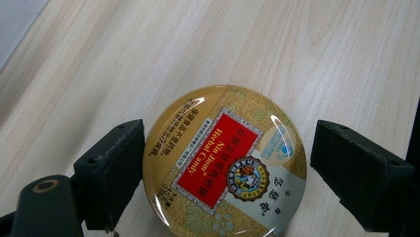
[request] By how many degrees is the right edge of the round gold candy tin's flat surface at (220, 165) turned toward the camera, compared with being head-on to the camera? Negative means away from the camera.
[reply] -3
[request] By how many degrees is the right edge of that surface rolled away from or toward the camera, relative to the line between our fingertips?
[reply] 0°
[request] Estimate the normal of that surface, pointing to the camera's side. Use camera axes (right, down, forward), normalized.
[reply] (0.00, -0.20, -0.98)
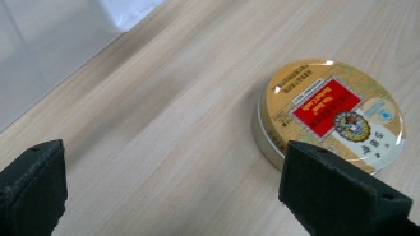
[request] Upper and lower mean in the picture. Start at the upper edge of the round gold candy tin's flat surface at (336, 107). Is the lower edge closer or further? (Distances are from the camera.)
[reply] Closer
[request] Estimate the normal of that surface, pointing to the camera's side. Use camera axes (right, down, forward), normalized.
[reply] (0.19, -0.50, -0.84)
